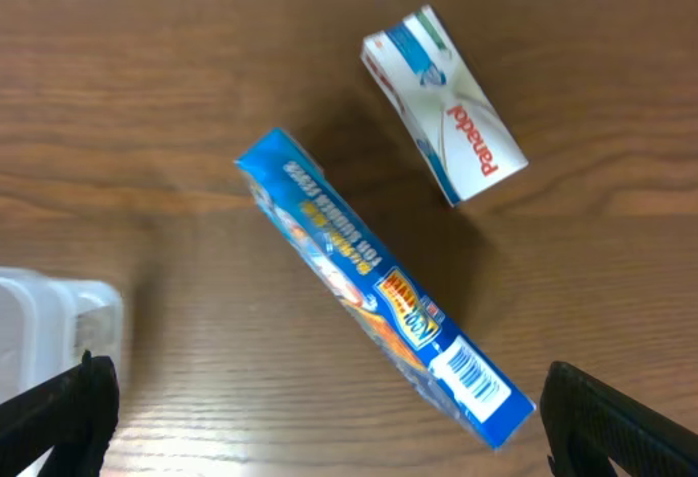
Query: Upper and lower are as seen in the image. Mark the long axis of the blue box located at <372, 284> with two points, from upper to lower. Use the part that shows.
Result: <255, 144> and <505, 441>
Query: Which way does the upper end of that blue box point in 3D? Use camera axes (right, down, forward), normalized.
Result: x=-0.64, y=-0.76, z=-0.02
